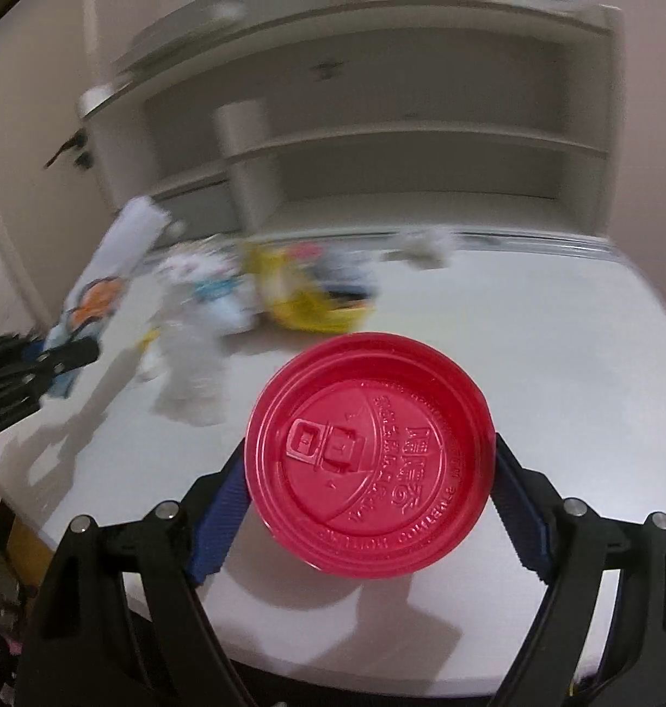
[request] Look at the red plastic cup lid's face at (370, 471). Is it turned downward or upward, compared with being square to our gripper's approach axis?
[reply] up
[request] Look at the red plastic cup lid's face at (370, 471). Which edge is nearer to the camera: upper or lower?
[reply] lower
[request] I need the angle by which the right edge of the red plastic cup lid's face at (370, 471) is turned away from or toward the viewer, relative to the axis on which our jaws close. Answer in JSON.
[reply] {"direction": "away", "degrees": 2}
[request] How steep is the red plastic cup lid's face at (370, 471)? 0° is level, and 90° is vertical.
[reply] 17°
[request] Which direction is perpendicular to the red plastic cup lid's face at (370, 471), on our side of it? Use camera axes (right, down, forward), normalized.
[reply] [-0.07, -0.49, -0.87]
